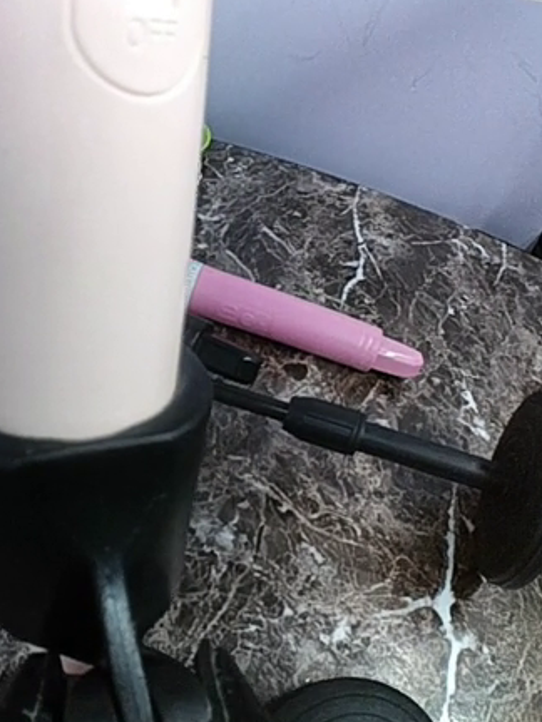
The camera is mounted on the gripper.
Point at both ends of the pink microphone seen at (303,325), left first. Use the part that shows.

(183,285) and (421,368)

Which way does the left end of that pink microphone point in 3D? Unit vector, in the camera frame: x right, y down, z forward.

(-0.94, -0.32, -0.07)

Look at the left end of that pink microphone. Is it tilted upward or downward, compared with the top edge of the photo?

Up.

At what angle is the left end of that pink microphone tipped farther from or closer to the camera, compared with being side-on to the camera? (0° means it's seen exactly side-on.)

Closer by 6 deg.

